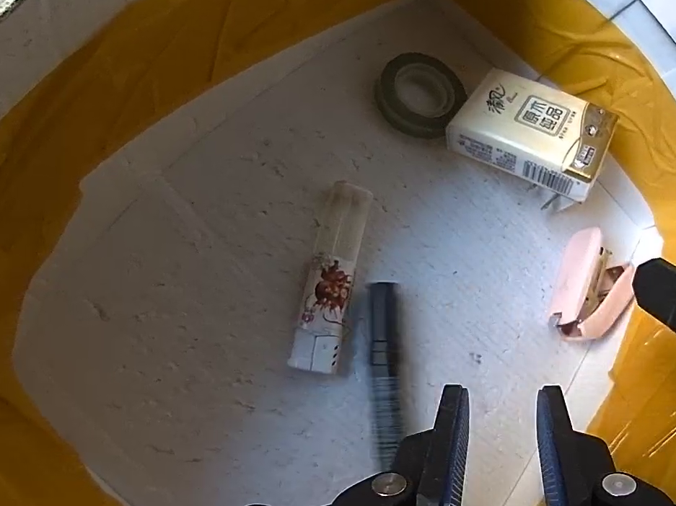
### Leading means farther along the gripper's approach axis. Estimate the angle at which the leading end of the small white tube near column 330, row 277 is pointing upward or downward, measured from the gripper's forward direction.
Up by 55 degrees

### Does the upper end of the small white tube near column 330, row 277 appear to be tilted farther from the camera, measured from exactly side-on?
Yes

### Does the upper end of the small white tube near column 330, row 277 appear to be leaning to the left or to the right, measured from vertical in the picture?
Right

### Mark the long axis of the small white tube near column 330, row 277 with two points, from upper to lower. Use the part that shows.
column 354, row 184 and column 312, row 372

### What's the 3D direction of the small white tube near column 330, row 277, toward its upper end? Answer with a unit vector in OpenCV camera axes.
[0.22, -0.91, 0.34]

